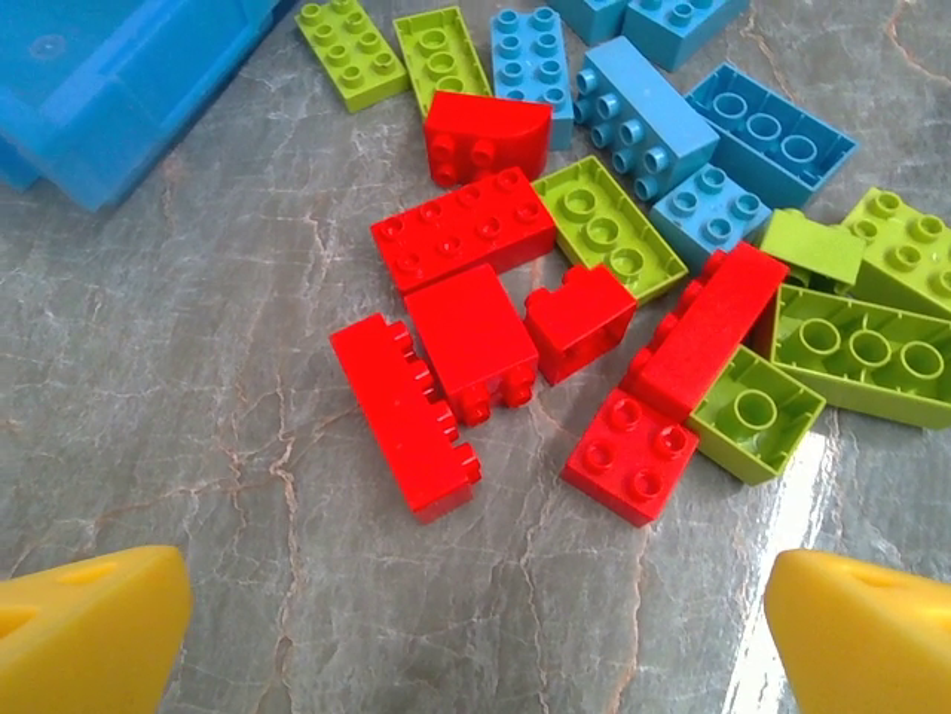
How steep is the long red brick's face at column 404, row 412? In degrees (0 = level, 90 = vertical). 2 degrees
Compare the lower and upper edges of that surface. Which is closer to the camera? lower
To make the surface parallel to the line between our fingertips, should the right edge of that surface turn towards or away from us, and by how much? turn it away from us by 1 degree
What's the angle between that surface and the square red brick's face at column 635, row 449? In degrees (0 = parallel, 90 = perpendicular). 5 degrees
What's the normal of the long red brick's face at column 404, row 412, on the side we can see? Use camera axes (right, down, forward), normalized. x=-0.03, y=-0.42, z=-0.91
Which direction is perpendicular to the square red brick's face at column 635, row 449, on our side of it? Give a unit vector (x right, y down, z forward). x=-0.04, y=-0.34, z=-0.94
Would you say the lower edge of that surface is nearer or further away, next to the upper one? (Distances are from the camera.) nearer
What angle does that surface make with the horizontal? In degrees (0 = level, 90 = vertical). 3 degrees
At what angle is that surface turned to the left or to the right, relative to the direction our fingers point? left by 2 degrees
